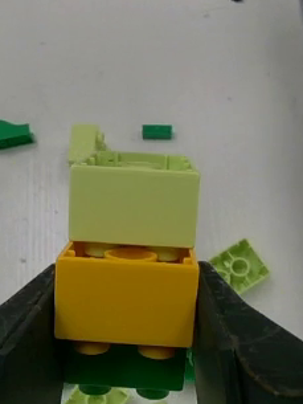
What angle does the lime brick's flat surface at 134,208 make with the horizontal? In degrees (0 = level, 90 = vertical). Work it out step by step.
Normal (right, down, forward): (-0.01, 0.12, -0.99)
Up: (-0.03, -0.39, -0.92)
Result: 30 degrees.

